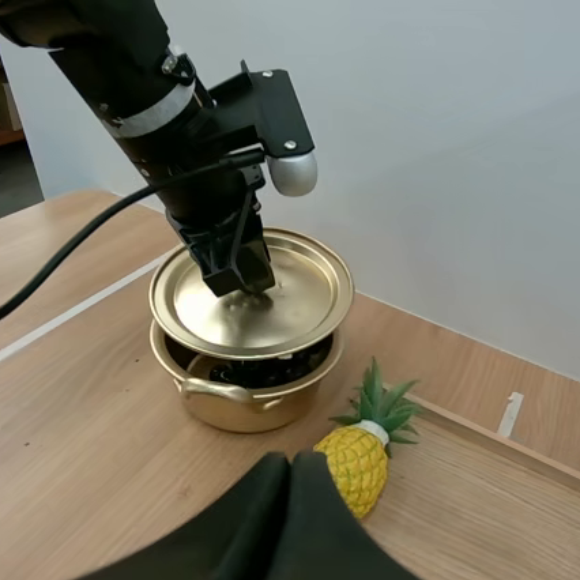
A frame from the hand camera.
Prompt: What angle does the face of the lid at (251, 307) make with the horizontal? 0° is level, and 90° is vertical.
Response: 7 degrees

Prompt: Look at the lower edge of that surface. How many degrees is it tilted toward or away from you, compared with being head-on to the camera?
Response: 47 degrees toward me

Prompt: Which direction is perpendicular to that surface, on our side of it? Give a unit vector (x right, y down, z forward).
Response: [0.01, -0.76, -0.65]

